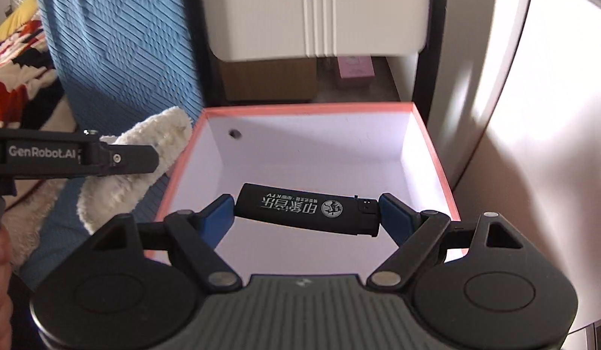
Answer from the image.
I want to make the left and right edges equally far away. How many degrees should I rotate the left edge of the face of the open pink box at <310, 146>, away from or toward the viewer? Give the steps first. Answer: Normal (right, down, forward): x=-0.07, y=0.67, z=-0.74
Result: Turn it toward the viewer by 3°
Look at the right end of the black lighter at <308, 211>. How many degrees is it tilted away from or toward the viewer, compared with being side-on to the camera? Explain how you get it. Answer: Ends: right <380, 221>; left <236, 198>
Axis, left to right (right, down, forward): x=0.98, y=0.15, z=-0.14
Result: Toward by 6°
